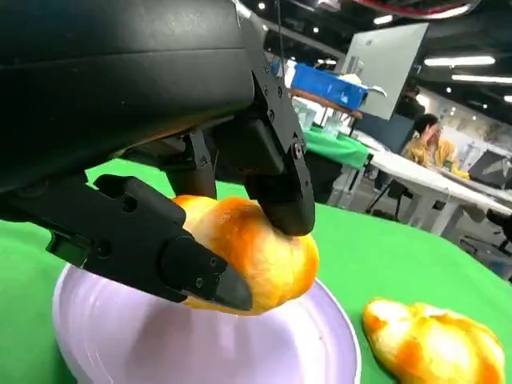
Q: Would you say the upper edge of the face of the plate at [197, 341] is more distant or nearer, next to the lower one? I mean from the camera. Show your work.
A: Normal (right, down, forward): (0.30, -0.90, -0.32)
Result: more distant
